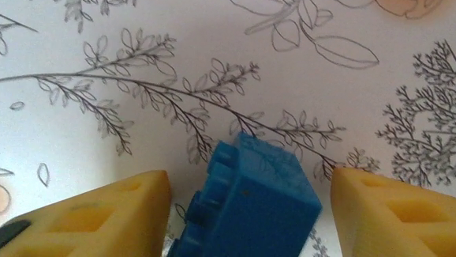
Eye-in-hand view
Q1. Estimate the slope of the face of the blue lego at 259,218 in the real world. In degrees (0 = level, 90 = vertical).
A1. 1°

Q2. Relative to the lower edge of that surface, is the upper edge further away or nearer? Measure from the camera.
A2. nearer

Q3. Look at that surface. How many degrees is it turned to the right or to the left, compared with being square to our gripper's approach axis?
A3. 2° right

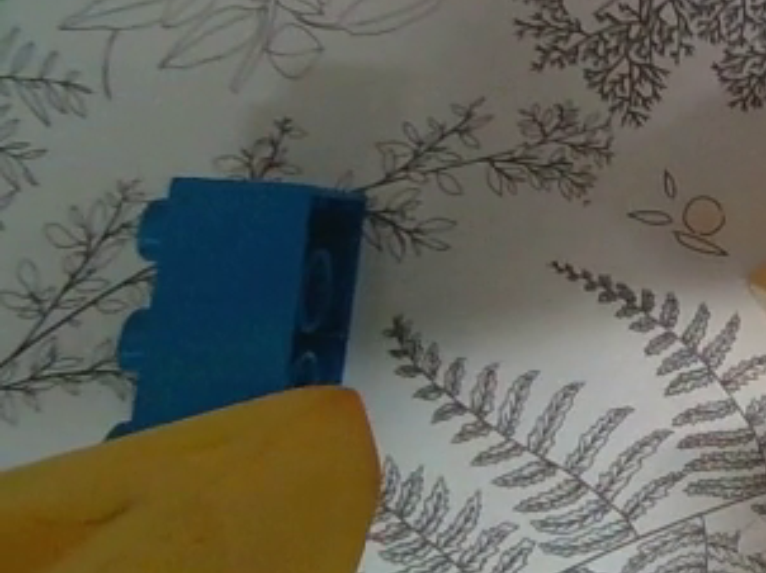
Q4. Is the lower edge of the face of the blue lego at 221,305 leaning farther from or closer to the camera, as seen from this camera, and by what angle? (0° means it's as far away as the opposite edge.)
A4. 3° farther

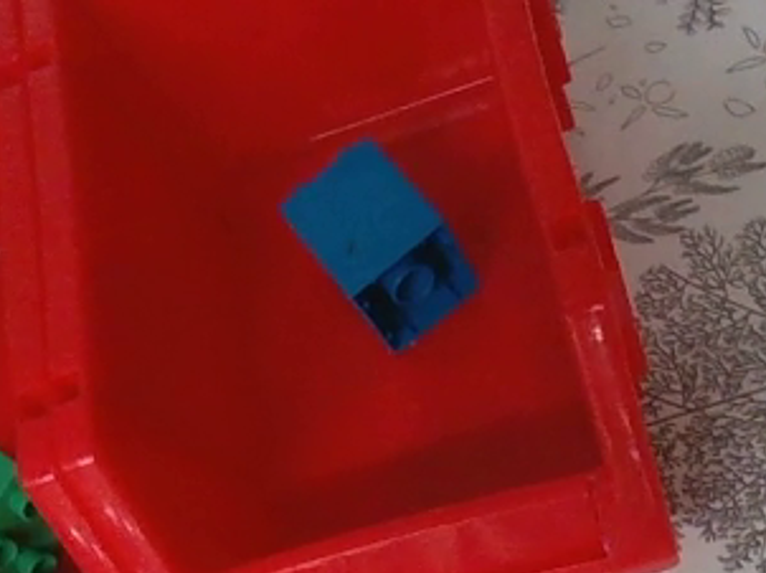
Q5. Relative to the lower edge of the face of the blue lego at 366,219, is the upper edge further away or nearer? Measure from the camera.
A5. further away

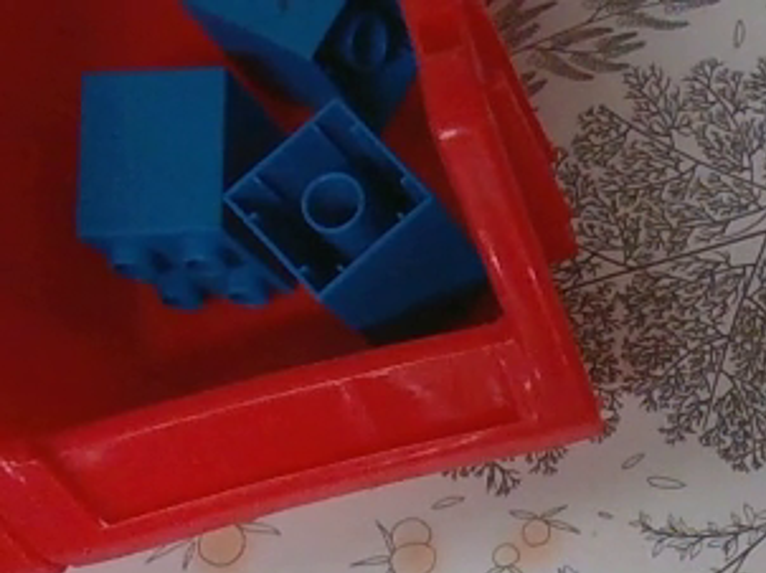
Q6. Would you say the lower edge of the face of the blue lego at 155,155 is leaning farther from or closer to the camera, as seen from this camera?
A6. closer

